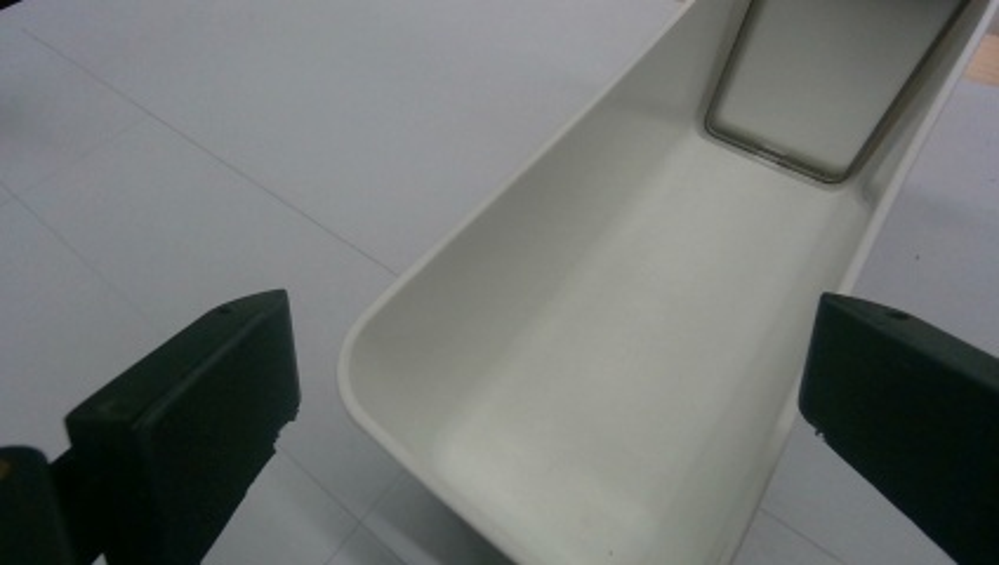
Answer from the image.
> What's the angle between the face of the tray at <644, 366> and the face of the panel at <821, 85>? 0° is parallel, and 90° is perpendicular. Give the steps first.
Normal (right, down, forward): (-0.04, -0.52, -0.85)
Other normal: (-0.63, 0.52, -0.57)
Result: 76°
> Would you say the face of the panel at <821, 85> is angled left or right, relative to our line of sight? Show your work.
Normal (right, down, forward): (-0.63, 0.52, -0.57)
Result: left
